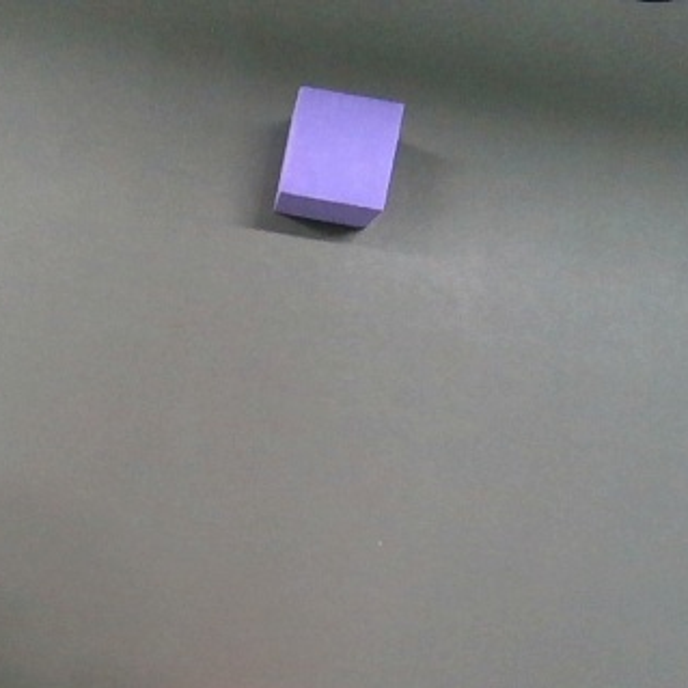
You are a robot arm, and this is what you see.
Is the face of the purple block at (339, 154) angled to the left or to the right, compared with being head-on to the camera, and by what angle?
6 deg to the right.
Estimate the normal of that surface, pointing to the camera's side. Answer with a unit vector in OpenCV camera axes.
(0.11, -0.04, -0.99)
